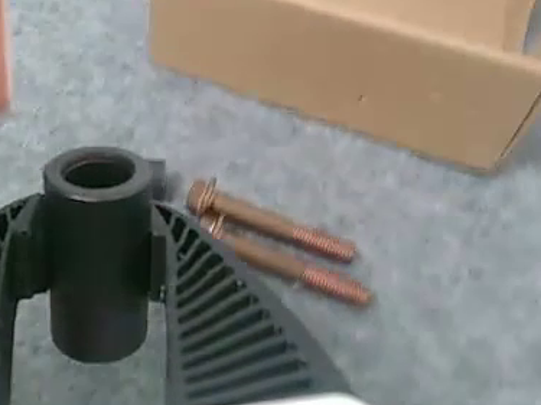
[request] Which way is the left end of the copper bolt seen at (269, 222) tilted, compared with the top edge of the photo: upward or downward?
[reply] up
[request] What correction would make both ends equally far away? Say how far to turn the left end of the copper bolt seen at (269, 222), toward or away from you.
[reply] turn it 7° away from me
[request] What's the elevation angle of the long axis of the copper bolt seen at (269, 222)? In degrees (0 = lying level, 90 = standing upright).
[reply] 7°
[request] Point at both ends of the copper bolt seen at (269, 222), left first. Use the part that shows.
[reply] (189, 190) and (355, 257)
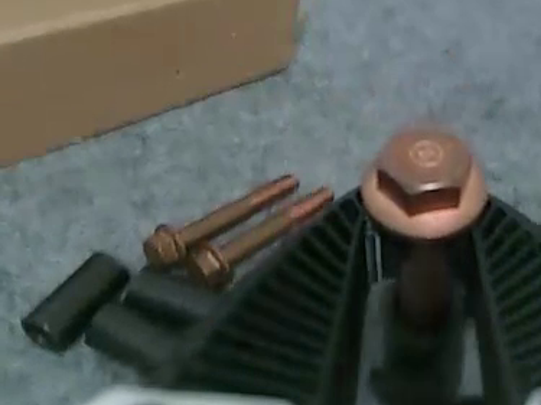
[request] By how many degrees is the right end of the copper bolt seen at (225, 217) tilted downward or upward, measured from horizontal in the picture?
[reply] 27° up
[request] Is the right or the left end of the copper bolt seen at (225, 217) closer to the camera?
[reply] left
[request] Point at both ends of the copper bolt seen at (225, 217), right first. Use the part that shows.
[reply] (297, 180) and (146, 258)
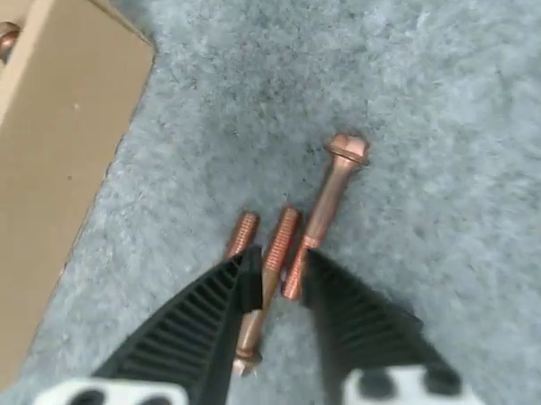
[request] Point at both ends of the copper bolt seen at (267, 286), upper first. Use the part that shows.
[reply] (292, 207) and (239, 374)
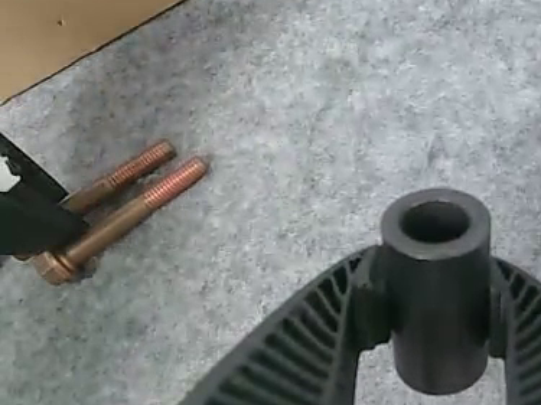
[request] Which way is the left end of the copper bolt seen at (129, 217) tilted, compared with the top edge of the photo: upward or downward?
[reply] down
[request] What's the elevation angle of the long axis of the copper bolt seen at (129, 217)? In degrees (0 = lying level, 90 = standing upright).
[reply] 4°
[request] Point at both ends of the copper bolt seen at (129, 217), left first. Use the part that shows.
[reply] (45, 278) and (205, 162)
